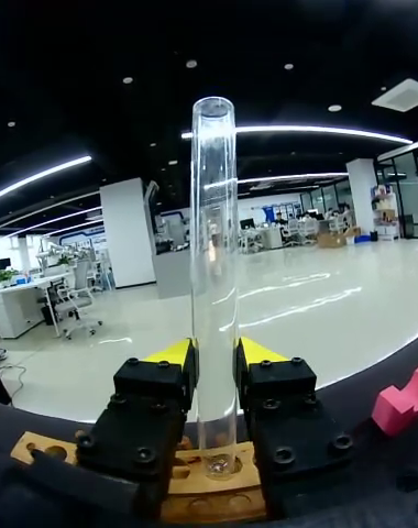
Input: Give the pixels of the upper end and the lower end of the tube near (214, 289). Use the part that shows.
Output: (215, 97) and (216, 478)
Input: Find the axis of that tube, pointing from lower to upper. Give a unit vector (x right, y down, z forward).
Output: [0.00, -1.00, -0.05]
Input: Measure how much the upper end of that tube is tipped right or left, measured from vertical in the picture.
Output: 0°
